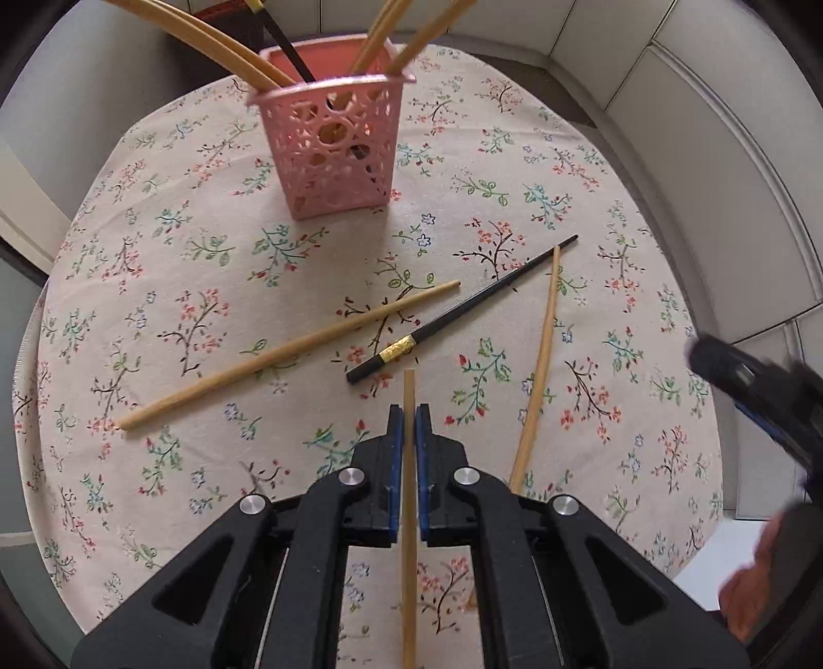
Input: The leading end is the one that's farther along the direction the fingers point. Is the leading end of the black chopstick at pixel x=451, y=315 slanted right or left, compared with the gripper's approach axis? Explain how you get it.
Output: Ends: right x=554, y=250; left x=347, y=380
Axis, left to right (right, down, forward): (0.81, -0.51, 0.28)
Fingers: (-0.01, -0.25, 0.97)
Result: Right.
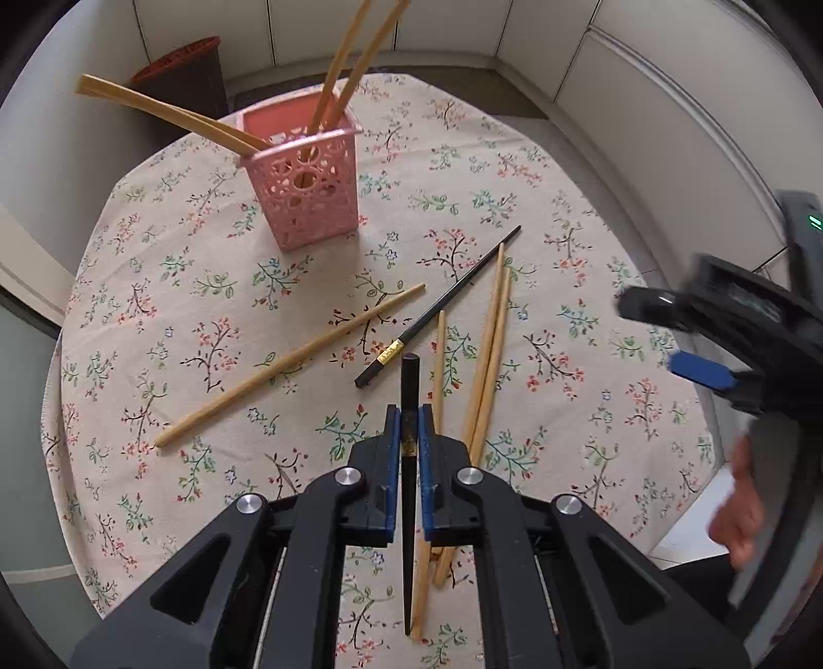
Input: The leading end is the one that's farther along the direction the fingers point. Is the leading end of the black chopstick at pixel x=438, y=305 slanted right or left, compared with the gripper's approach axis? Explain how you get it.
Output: Ends: right x=520, y=226; left x=356, y=386
Axis, left to right (right, down, forward): (0.67, -0.66, 0.34)
Fingers: (-0.01, -0.25, 0.97)
Result: Right.
